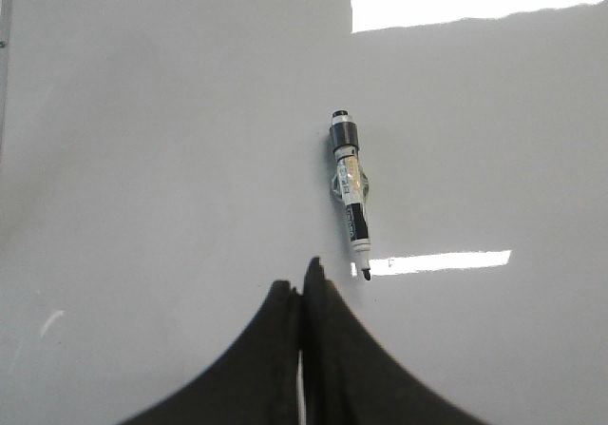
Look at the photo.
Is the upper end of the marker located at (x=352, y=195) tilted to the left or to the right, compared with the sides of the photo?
left
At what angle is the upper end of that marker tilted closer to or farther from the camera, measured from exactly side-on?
13 degrees farther
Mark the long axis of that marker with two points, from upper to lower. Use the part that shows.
(x=339, y=110) and (x=366, y=280)
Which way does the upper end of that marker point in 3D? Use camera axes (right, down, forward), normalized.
(-0.14, -0.97, 0.19)
